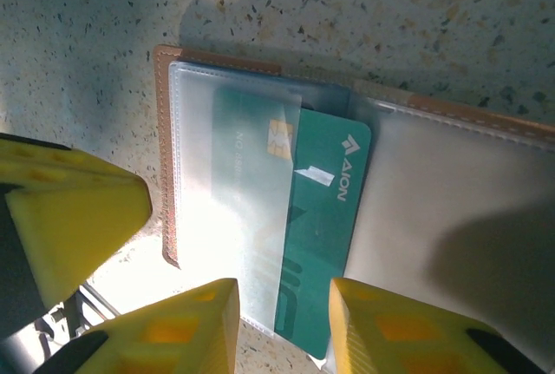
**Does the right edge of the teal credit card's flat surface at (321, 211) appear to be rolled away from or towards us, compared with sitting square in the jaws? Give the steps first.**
Normal (right, down, forward): x=-0.52, y=0.34, z=-0.79
Line between the fingertips: x=1.00, y=-0.01, z=-0.02
Result: towards us

